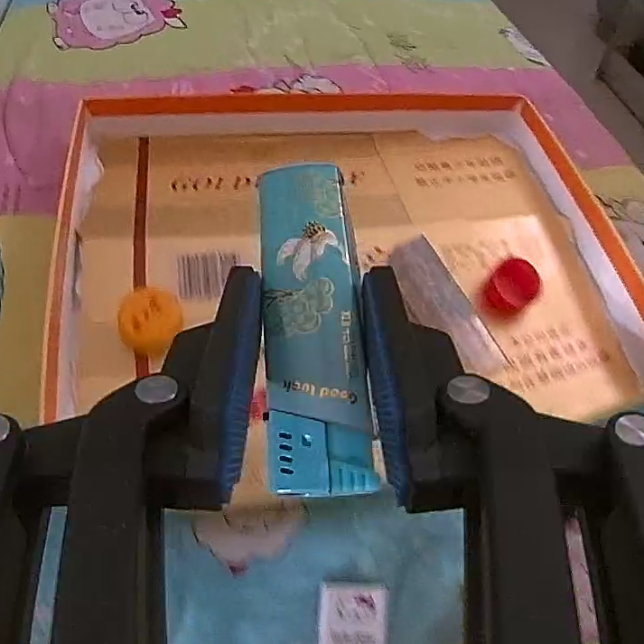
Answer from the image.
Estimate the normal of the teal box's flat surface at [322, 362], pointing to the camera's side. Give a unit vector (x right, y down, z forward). [0.08, -0.31, -0.95]
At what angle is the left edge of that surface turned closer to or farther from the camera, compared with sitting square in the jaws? 3° closer.
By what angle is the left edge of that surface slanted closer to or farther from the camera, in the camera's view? 5° closer.
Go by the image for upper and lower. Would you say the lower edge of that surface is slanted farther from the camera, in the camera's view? No.
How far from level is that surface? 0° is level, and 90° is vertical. 12°.
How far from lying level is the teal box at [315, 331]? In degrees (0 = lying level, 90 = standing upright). 11°.
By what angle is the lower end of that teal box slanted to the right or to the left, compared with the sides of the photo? 3° right.
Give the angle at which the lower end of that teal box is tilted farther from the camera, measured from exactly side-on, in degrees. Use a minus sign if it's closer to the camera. -19
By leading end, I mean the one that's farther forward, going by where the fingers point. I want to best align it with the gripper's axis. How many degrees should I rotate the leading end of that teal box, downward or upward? Turn it 37° down.
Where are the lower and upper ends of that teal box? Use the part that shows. [325, 496] and [305, 164]
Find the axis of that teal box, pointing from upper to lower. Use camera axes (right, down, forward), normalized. [0.06, 0.95, -0.32]
